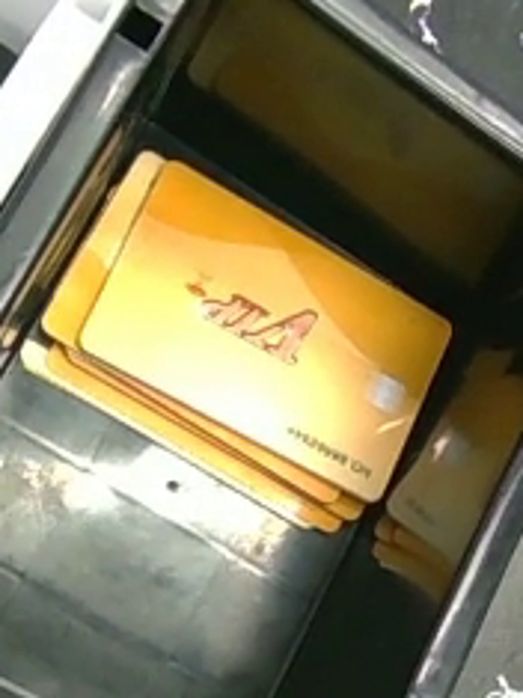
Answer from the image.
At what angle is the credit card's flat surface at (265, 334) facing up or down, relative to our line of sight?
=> 15° up.
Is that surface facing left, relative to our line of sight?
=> No.
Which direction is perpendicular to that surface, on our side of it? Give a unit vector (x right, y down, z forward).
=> (0.29, -0.24, -0.93)
